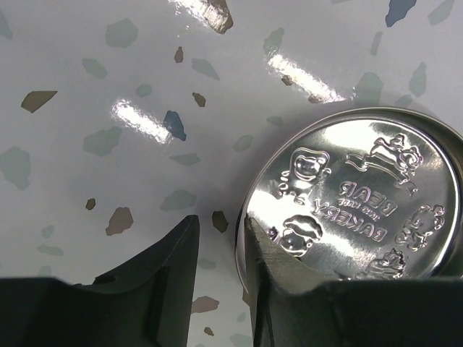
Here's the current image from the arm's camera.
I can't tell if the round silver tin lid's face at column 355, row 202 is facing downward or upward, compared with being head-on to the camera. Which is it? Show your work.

Normal (right, down, forward): [0.02, 0.31, -0.95]
Result: downward

